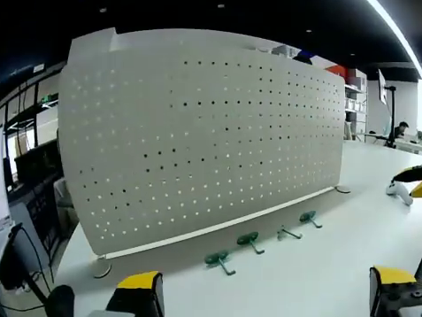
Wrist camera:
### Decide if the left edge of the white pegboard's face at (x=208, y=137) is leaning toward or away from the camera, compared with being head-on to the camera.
Toward

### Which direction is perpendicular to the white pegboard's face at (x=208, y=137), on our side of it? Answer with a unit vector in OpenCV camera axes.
x=0.32, y=0.17, z=-0.93

